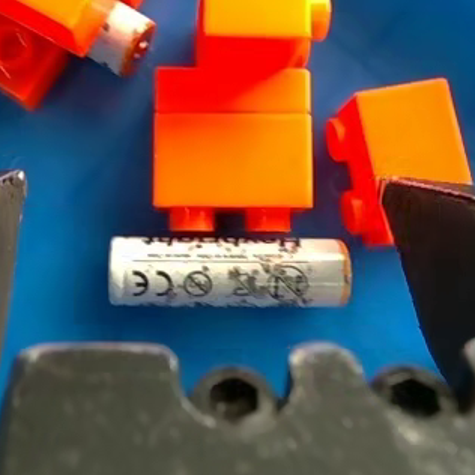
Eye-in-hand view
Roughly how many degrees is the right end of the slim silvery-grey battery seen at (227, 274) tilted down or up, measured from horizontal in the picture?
0°
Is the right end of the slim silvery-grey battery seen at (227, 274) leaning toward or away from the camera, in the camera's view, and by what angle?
5° away from the camera
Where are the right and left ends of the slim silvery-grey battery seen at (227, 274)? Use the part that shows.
(351, 274) and (108, 274)
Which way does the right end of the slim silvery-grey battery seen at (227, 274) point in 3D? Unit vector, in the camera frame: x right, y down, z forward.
x=0.99, y=0.00, z=0.10
